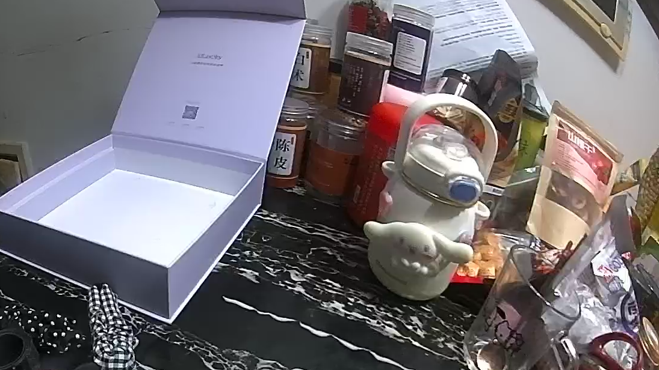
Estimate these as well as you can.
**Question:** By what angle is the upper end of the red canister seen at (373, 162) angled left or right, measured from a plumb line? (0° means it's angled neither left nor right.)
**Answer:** 2 degrees left

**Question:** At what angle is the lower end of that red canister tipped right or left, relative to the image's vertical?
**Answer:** 13 degrees left

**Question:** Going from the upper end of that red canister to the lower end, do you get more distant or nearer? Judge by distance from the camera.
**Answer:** more distant

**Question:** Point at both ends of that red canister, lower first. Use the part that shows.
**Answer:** (357, 225) and (386, 99)

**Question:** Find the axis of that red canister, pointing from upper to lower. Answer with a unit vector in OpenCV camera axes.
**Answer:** x=-0.22, y=0.92, z=0.33

